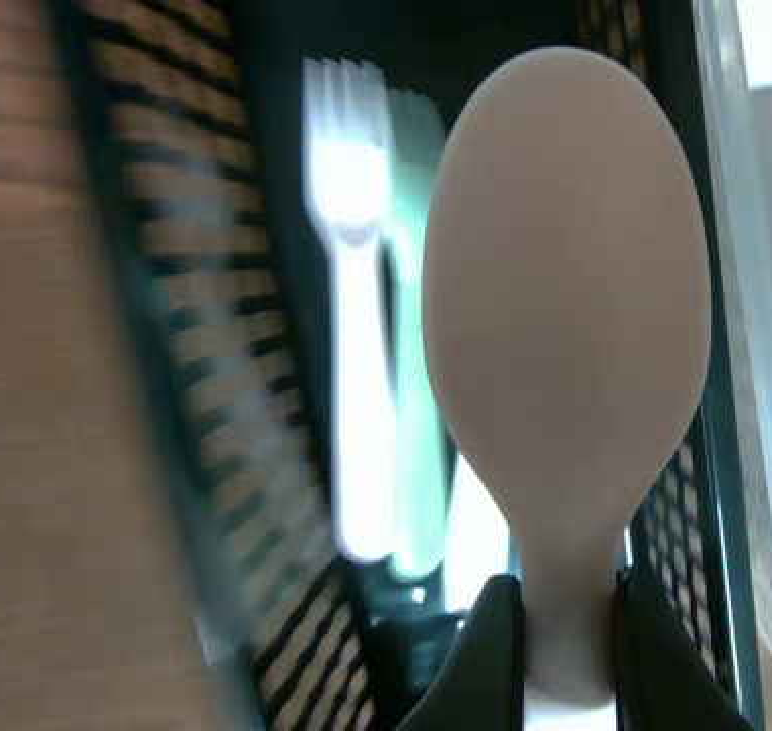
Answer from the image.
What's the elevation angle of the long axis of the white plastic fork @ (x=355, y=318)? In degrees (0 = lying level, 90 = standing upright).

1 deg

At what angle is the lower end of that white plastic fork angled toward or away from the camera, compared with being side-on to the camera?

away by 5 deg

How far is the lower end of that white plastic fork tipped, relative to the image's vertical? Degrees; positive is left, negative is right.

-3

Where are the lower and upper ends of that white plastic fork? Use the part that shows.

(x=369, y=562) and (x=342, y=61)

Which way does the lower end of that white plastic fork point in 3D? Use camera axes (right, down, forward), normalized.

[0.05, 0.99, 0.14]

